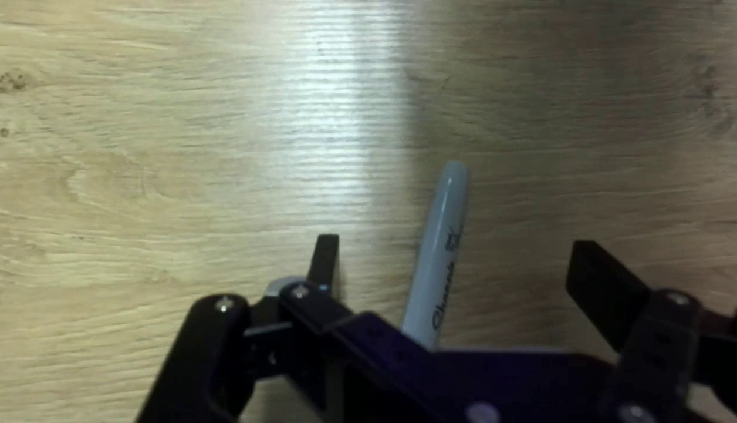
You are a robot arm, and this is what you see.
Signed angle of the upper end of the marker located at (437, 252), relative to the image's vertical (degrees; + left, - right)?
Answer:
-12
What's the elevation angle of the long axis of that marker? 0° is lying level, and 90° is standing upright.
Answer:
2 degrees
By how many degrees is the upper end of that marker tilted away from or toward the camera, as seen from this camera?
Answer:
10 degrees away
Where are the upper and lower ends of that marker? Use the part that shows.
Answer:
(457, 161) and (417, 346)
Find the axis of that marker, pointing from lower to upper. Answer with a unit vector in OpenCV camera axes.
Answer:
(0.24, -0.95, 0.22)
